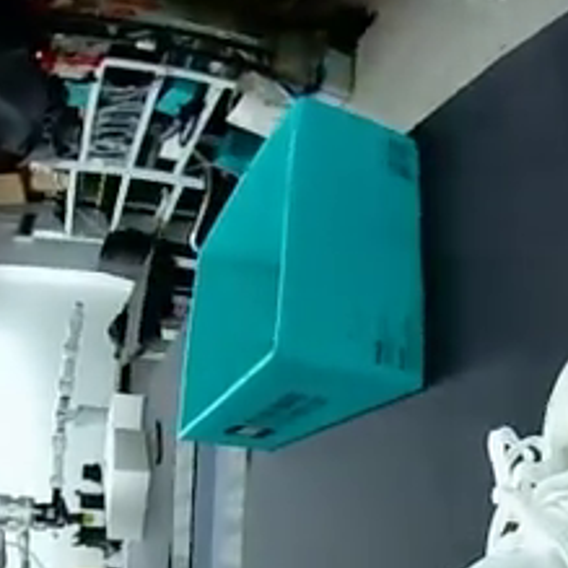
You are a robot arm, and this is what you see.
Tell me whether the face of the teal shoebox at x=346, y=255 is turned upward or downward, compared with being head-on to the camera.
Up.
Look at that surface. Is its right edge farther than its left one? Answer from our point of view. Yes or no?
Yes.
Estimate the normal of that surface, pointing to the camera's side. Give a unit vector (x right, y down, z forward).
(0.40, -0.40, -0.82)
